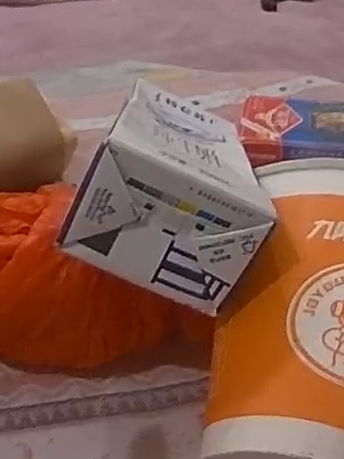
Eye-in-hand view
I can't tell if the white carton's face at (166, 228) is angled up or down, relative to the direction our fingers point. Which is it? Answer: up
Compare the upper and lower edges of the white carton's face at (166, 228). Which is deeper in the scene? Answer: lower
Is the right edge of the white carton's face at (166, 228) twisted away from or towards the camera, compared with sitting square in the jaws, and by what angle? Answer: 3° towards
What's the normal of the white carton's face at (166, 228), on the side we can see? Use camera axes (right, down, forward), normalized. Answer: x=-0.02, y=0.35, z=-0.94
